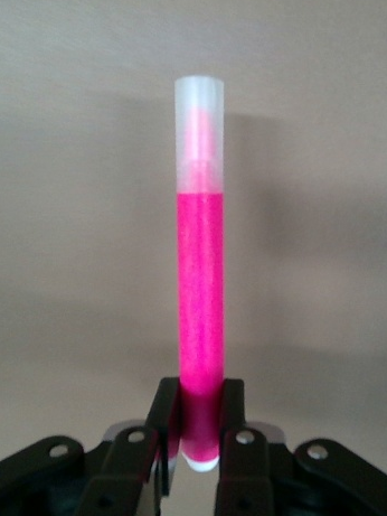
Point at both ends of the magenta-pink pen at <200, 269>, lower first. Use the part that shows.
<202, 470> and <198, 76>
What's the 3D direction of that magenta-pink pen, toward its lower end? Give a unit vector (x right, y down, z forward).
(0.01, 0.99, 0.13)
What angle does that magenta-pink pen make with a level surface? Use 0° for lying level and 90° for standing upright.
9°
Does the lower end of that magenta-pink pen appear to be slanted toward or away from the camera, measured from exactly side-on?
Away
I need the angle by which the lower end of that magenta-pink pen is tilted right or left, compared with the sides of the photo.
1° right
